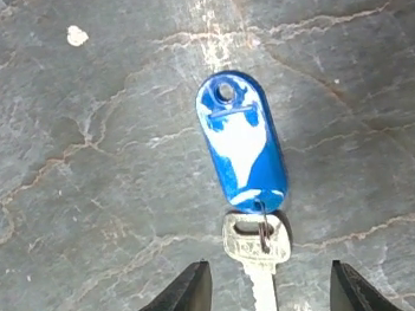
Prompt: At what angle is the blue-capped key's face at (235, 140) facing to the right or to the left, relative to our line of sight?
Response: To the left by 19 deg.

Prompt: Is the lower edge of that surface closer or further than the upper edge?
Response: Further.

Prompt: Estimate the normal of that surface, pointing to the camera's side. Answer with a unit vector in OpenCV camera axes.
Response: [-0.36, 0.35, -0.86]

